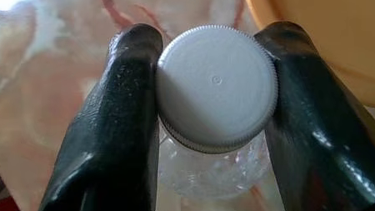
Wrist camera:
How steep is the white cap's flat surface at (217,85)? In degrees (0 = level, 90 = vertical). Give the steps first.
Normal (right, down, forward): (-0.07, -0.17, -0.98)
Up: (-0.28, -0.14, -0.95)
Result: 13°.

